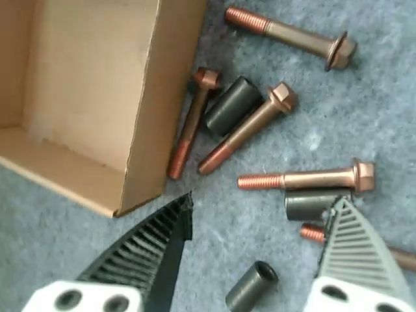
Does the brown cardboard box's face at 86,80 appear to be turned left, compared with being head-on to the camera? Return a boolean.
true
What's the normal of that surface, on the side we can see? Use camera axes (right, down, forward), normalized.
x=-0.38, y=0.12, z=-0.92
